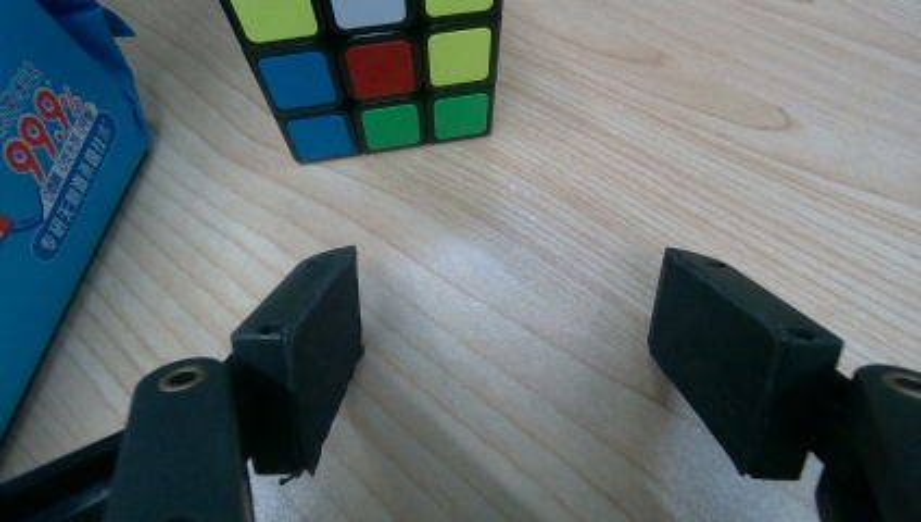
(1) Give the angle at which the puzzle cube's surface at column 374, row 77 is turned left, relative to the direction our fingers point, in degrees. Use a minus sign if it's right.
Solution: -13
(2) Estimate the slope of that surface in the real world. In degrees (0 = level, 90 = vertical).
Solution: 87 degrees
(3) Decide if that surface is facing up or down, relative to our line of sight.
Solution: down
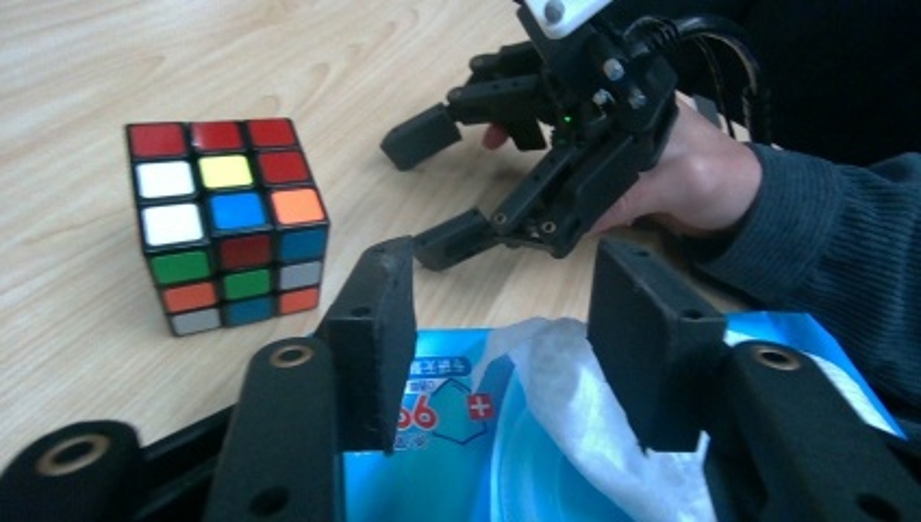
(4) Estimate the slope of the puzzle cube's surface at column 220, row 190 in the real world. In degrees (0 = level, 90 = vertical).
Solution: 1 degree
